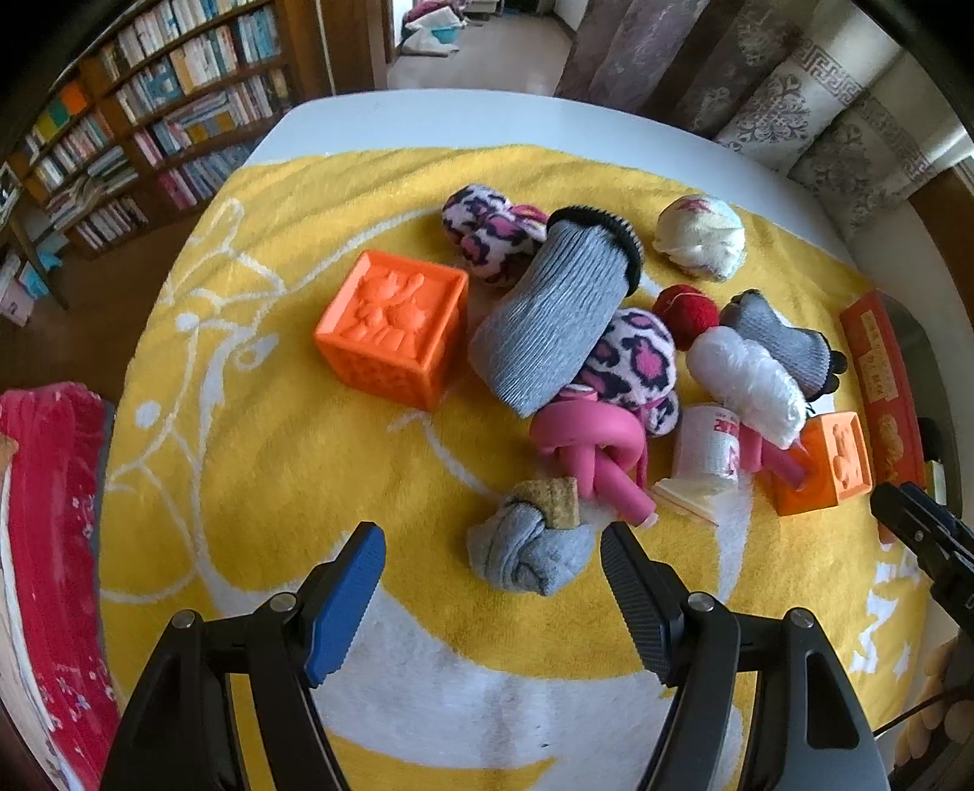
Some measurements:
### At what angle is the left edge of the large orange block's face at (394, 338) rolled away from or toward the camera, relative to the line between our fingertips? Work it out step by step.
Normal (right, down, forward): [0.09, -0.37, -0.93]
Line between the fingertips: [1.00, 0.01, 0.00]
Result: 5 degrees toward the camera.

